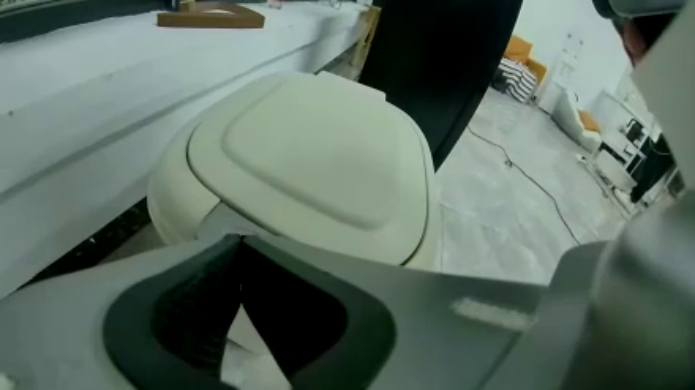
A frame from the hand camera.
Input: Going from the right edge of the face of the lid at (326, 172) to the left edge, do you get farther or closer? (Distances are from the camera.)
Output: closer
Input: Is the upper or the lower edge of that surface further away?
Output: the upper edge
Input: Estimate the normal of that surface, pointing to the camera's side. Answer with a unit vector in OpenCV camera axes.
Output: [0.45, -0.57, -0.68]
